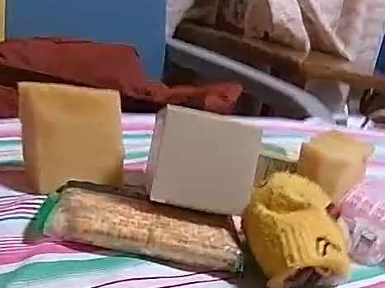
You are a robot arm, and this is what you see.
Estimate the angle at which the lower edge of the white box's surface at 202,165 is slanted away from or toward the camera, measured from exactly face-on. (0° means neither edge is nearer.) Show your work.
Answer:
Normal (right, down, forward): [0.11, 0.04, -0.99]
Result: Away from the camera by 5°
